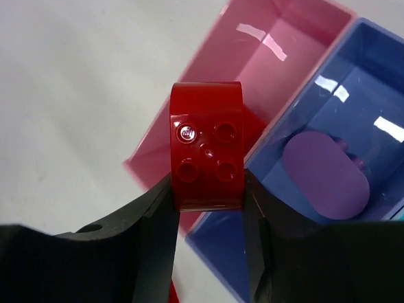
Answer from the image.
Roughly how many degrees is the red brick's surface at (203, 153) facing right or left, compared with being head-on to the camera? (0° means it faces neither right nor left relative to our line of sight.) 7° left
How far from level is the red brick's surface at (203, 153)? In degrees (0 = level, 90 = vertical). 24°
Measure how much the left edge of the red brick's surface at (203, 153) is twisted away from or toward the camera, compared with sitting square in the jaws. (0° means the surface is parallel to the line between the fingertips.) 3° away
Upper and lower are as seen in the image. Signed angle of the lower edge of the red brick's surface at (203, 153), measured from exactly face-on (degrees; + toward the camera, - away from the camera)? -8
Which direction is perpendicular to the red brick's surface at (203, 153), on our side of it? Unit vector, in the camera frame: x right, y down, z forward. [-0.13, 0.13, -0.98]
